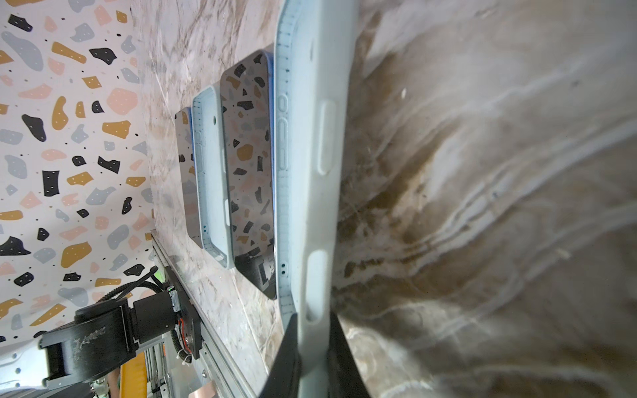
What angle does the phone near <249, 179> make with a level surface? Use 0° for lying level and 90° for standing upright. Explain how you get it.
Ends: upper <243, 48>; lower <255, 301>
Axis, lower to upper (right, down, forward): x=0.00, y=-0.98, z=-0.19
Up: x=-0.71, y=0.12, z=-0.69
Result: 1°

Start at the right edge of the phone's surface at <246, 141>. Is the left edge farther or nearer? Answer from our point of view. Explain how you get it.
Normal (right, down, forward): x=-0.66, y=0.17, z=-0.73
Result: farther

